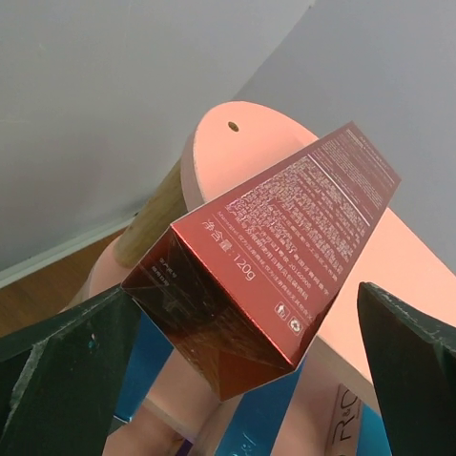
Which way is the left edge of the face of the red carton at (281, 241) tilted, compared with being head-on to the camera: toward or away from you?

Toward me

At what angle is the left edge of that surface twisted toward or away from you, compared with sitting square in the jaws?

Toward me by 34°

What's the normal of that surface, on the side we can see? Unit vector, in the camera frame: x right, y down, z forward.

(0.50, -0.57, -0.65)

